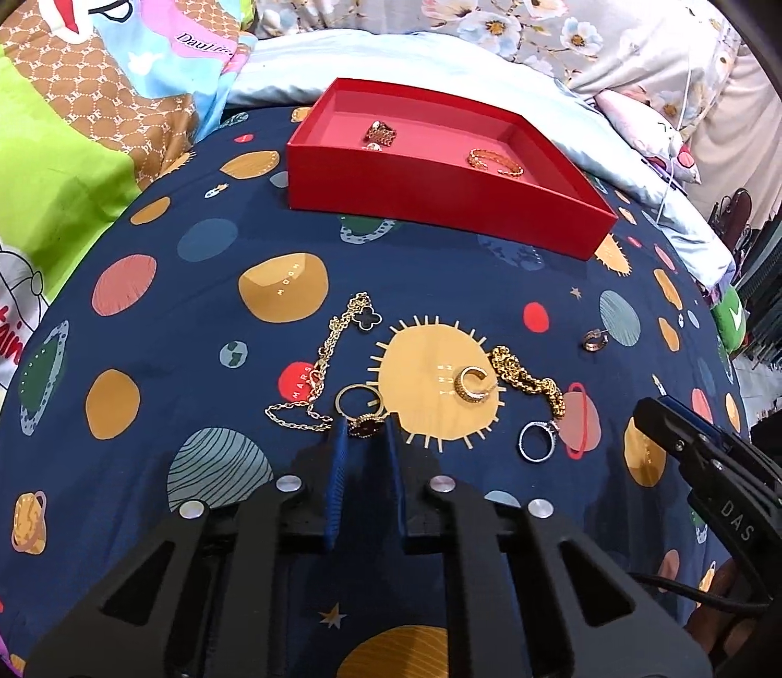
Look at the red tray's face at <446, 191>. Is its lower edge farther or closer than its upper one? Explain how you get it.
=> Normal (right, down, forward): [-0.01, 0.85, -0.52]
Result: farther
